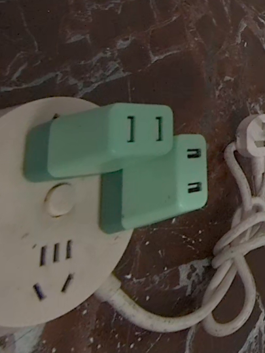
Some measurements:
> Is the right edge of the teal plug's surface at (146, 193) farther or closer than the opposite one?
Closer
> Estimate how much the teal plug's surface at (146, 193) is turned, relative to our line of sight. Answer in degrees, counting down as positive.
6
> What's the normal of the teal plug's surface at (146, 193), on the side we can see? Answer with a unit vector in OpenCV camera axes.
x=-0.62, y=0.06, z=-0.78
